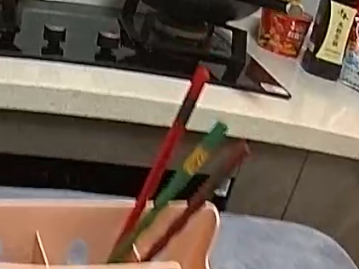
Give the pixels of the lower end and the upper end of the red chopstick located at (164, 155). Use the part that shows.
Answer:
(121, 243) and (205, 67)
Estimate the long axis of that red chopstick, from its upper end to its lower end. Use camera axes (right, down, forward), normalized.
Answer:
(-0.43, 0.89, 0.14)
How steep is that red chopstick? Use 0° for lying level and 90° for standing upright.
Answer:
72°
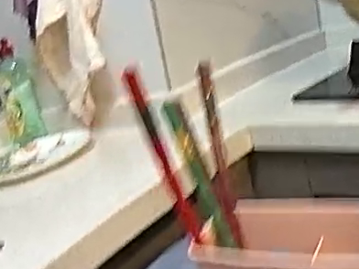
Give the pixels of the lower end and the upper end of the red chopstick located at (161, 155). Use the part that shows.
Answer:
(197, 243) and (127, 67)
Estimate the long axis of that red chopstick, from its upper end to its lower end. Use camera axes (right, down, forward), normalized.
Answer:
(0.37, 0.91, 0.18)
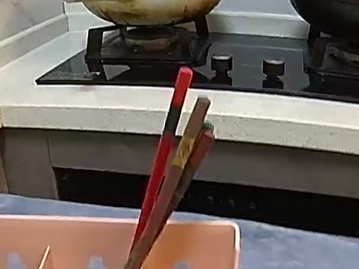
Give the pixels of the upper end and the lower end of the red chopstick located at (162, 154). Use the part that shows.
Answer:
(187, 66) and (137, 242)
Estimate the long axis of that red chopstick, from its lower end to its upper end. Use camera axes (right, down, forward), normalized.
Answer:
(0.27, -0.92, -0.28)
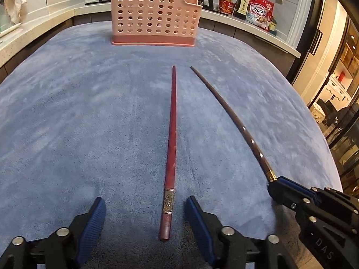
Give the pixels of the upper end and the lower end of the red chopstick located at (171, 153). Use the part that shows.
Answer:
(173, 65) and (164, 241)
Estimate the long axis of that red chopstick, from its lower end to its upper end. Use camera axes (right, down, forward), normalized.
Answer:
(0.01, -0.76, 0.65)
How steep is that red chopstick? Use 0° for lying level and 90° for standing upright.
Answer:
1°
